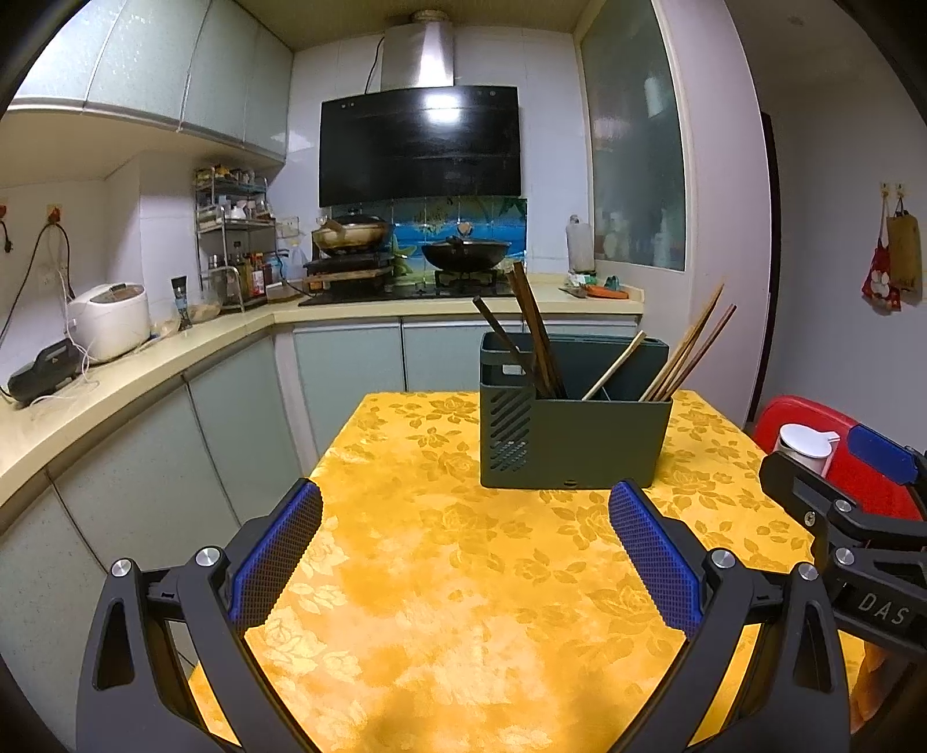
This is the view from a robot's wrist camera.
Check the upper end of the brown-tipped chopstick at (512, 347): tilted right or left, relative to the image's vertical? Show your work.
Ends: upper (474, 297); lower (549, 398)
Result: left
